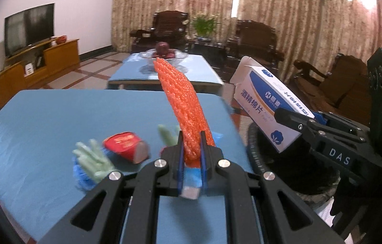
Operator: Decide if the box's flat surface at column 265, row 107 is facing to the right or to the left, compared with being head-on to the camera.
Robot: left
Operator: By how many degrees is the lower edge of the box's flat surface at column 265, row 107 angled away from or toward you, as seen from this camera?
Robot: 2° away
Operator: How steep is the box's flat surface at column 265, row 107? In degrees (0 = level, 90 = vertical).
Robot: 77°
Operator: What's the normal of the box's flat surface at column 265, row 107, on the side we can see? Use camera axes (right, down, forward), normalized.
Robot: x=-0.82, y=0.09, z=-0.57
